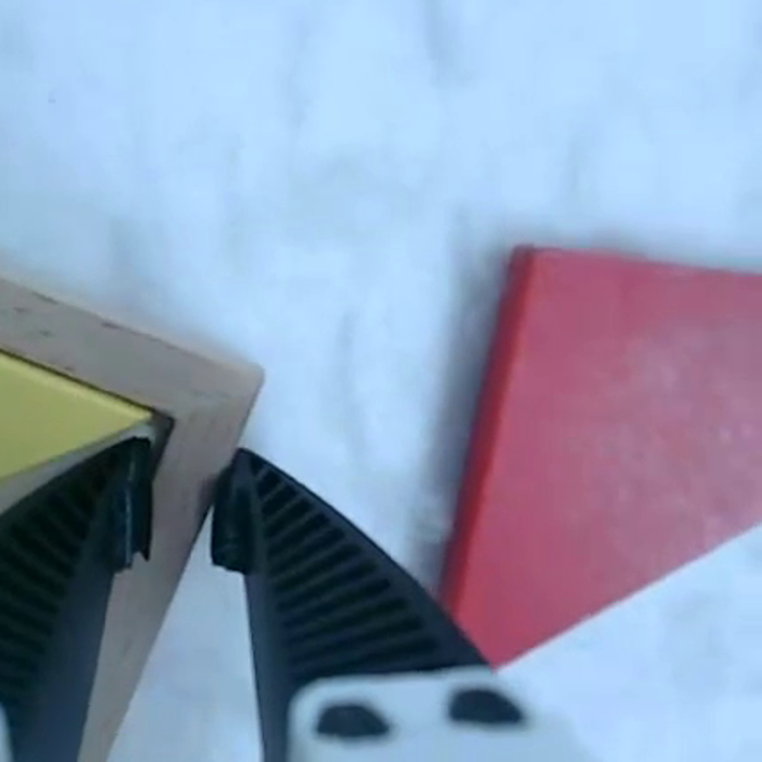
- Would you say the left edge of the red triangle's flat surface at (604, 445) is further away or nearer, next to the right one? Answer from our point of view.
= Nearer.
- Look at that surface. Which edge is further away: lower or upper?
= Lower.
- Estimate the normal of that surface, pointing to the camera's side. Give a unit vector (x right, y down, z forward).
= x=0.13, y=0.31, z=-0.94
